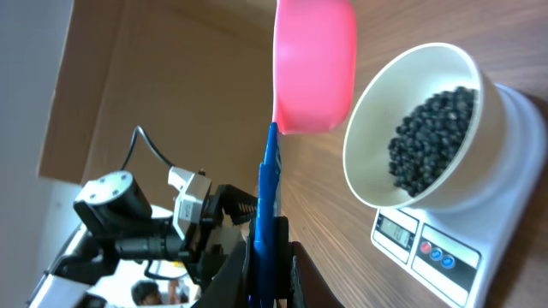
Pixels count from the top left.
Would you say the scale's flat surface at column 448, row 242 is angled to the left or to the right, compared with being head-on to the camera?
Left
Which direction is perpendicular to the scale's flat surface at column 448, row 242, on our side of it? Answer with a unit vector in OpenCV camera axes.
(-0.94, -0.20, -0.28)
